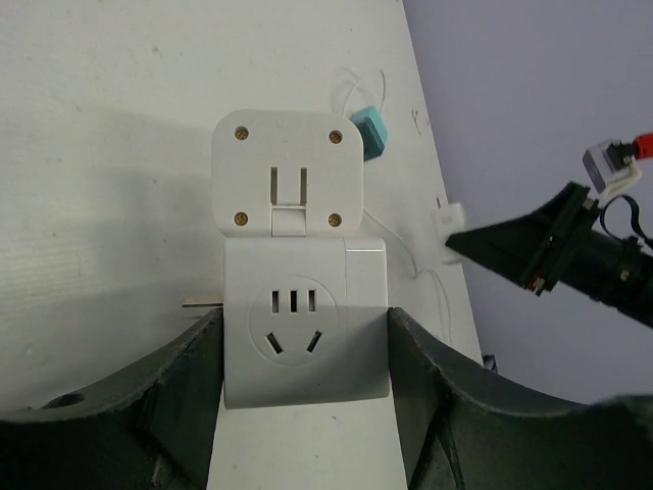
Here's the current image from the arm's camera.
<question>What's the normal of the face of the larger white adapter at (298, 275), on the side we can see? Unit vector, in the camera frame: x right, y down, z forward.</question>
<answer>[0.17, -0.13, -0.98]</answer>
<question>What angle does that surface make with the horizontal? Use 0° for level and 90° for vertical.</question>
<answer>48 deg</answer>
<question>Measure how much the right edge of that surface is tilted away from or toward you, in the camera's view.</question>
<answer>away by 6 deg</answer>
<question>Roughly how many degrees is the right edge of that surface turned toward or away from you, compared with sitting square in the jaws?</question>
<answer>away by 10 deg</answer>
